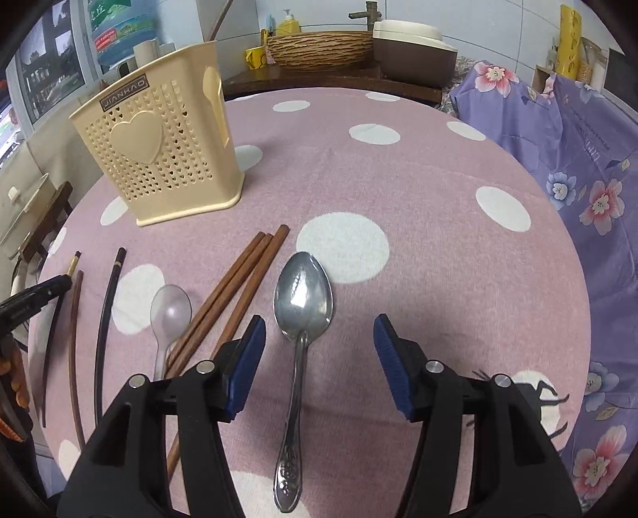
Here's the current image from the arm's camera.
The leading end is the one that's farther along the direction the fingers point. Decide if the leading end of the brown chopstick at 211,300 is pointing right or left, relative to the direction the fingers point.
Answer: right
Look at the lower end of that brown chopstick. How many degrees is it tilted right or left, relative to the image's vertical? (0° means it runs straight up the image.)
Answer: 36 degrees left
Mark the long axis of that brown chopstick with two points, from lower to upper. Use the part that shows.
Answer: 164,370 and 263,232
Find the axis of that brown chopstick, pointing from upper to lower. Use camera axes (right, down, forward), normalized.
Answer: [-0.46, 0.74, -0.49]
